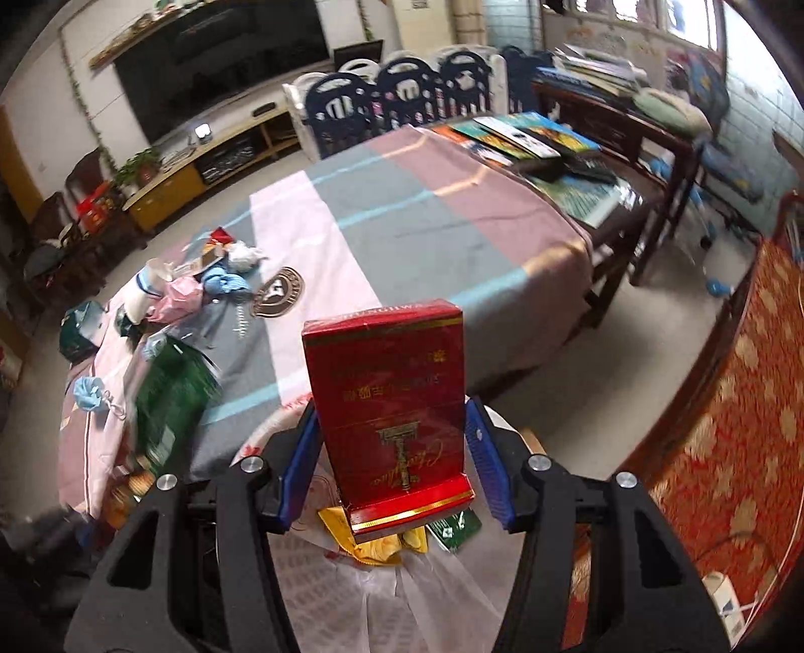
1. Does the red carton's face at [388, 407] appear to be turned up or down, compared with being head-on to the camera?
down
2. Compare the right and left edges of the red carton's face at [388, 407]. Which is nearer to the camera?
left
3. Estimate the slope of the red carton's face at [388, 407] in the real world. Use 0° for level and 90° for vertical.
53 deg
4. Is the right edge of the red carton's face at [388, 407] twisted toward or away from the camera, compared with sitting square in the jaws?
away
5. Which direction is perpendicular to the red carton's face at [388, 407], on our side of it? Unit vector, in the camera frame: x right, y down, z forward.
[0.28, 0.19, -0.94]
